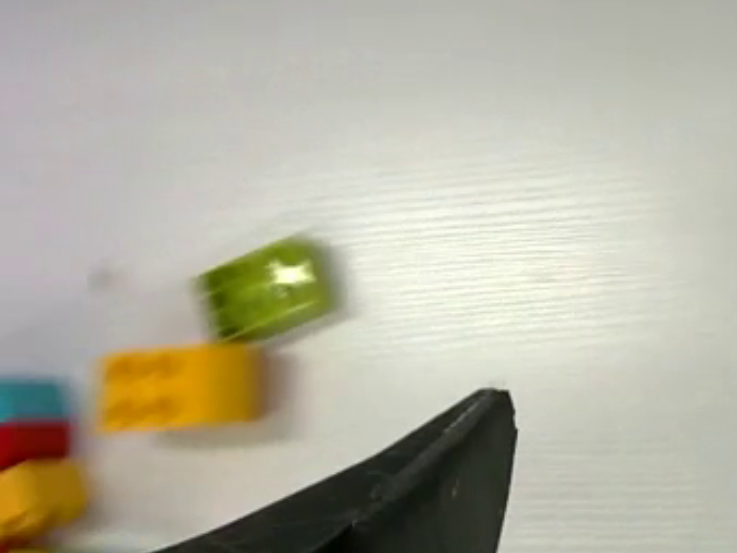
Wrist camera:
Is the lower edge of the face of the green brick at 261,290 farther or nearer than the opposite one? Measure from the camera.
Nearer.

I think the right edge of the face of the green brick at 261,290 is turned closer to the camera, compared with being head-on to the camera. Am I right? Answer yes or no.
Yes.

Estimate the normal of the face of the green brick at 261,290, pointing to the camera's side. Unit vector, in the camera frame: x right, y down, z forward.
(-0.42, -0.15, -0.90)

